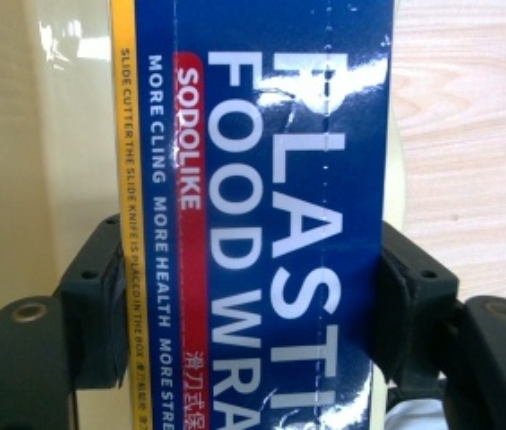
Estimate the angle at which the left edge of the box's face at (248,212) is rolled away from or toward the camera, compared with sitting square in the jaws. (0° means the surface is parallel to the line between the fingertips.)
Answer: 3° toward the camera.
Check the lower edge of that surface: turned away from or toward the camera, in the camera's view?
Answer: Away from the camera.
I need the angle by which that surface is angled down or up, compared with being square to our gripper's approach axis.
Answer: 6° up.
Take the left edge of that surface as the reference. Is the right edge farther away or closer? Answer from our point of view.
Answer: Farther away.
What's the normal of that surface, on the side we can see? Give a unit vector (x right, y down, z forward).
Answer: x=0.18, y=0.20, z=-0.96
